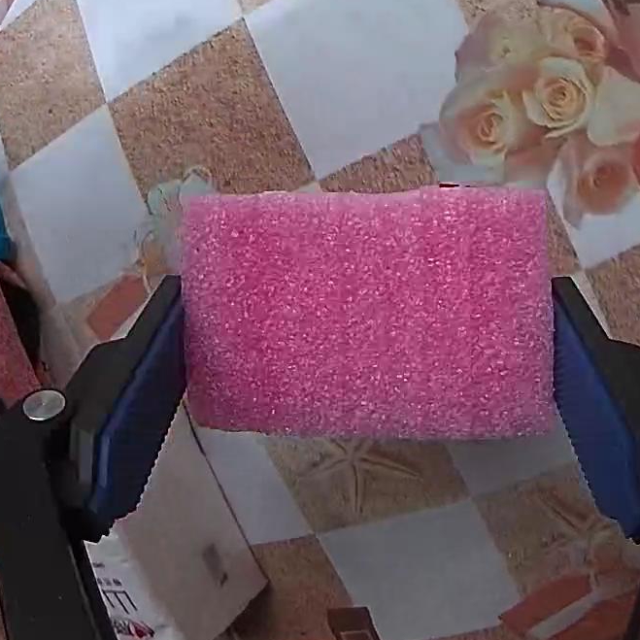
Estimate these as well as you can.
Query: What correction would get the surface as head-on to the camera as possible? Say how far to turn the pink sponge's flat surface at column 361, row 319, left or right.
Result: turn it 7 deg right
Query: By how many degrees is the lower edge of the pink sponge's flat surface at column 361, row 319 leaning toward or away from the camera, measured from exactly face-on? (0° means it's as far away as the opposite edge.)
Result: 7 deg away
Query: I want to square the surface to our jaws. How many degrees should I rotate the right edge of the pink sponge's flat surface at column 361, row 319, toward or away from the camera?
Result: turn it 7 deg away from the camera
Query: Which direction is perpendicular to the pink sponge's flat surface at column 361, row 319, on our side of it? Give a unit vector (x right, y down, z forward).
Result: x=-0.20, y=0.13, z=-0.97
